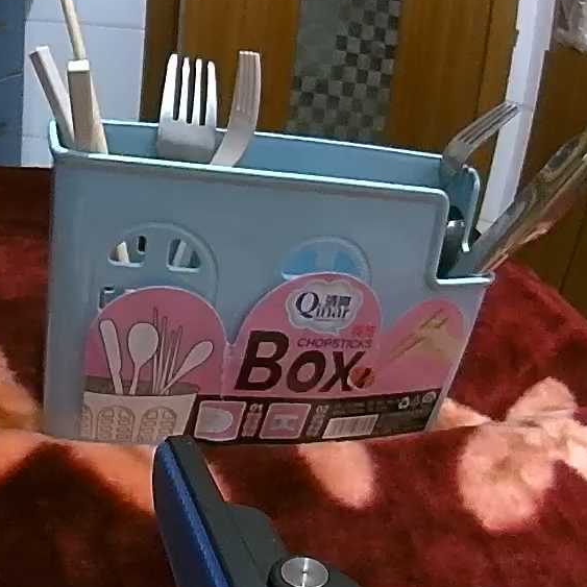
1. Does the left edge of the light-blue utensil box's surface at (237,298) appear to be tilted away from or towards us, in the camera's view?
Towards us
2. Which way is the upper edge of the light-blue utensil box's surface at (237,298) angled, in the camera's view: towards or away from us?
Towards us
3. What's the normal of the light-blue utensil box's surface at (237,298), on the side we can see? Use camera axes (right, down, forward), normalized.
x=0.31, y=0.45, z=-0.84
